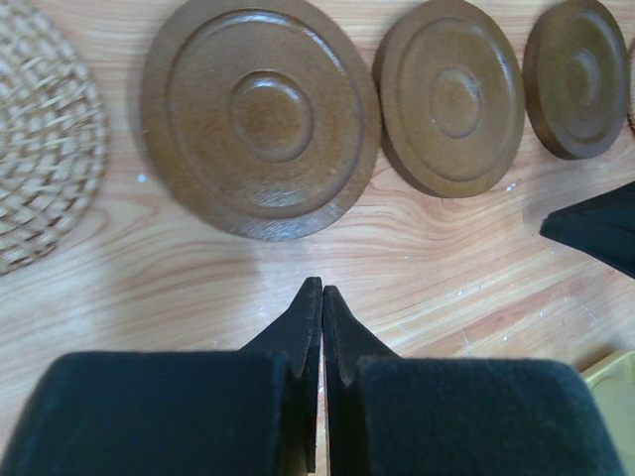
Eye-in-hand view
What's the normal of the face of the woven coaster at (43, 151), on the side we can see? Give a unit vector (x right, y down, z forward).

(0.42, 0.07, -0.91)

